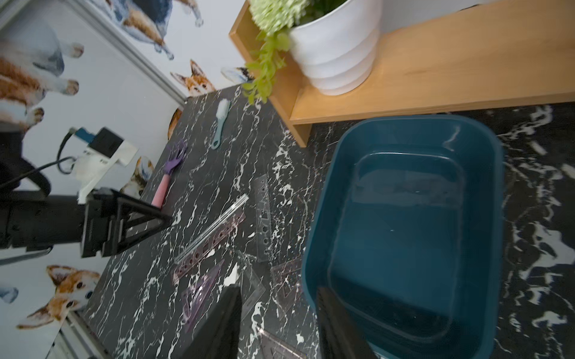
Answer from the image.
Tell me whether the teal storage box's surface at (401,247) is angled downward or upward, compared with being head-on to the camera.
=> up
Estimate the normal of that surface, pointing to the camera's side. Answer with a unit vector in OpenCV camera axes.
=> x=-0.44, y=-0.43, z=-0.78
